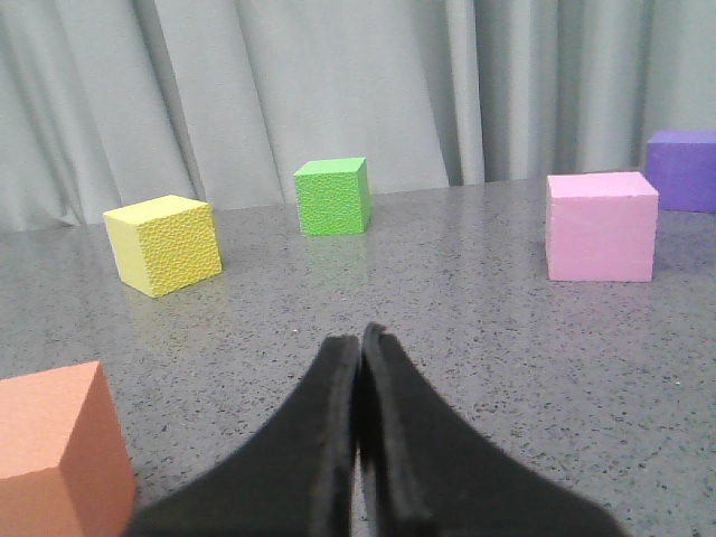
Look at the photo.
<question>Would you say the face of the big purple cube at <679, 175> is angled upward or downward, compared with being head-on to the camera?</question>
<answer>Down.</answer>
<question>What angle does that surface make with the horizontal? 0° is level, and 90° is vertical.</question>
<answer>90°.</answer>
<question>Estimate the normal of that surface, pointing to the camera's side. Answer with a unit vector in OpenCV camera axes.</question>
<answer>x=-0.58, y=0.37, z=-0.73</answer>
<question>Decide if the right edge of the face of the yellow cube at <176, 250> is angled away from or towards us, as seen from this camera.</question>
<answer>Away.</answer>
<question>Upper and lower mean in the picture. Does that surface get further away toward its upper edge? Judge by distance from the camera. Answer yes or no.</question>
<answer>No.</answer>
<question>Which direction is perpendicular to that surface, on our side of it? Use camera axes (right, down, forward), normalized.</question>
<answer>x=0.69, y=0.21, z=-0.69</answer>
